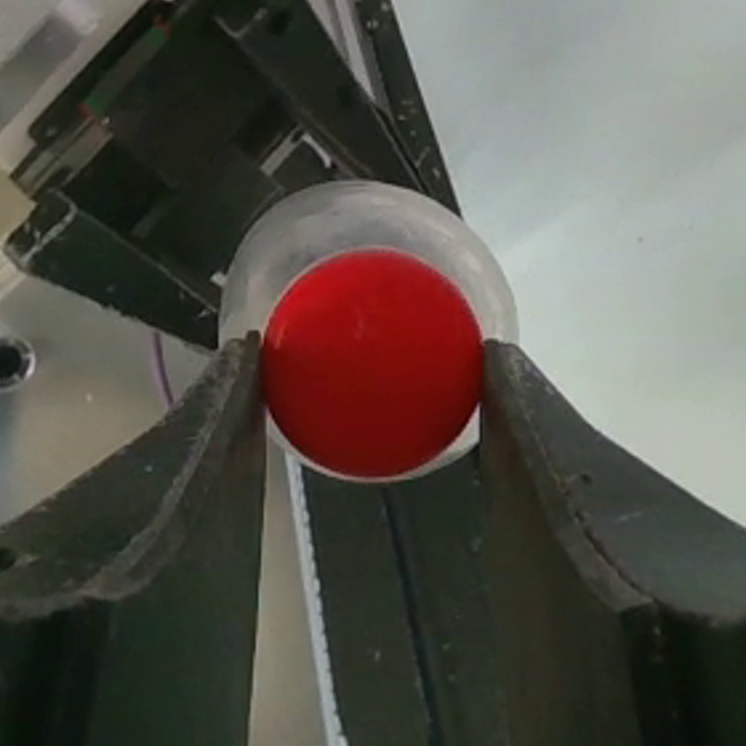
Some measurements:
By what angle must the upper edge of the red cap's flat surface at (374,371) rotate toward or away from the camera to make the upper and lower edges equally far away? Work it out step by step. Normal (right, down, forward): [0.01, 0.08, -1.00]
Result: turn it 5 deg away from the camera
